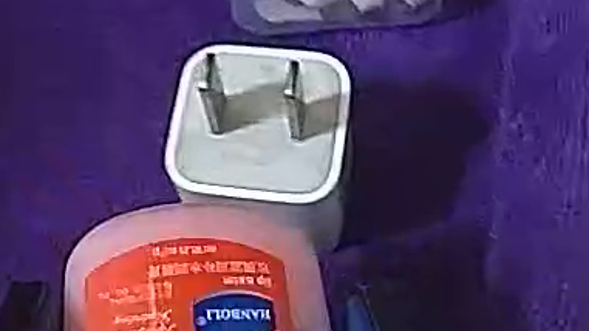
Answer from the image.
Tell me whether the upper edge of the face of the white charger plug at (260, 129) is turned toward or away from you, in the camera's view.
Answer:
Away.
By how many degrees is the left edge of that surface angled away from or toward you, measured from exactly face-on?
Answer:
Away by 9 deg.
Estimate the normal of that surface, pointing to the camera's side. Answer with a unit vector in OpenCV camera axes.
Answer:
x=-0.11, y=-0.33, z=-0.94
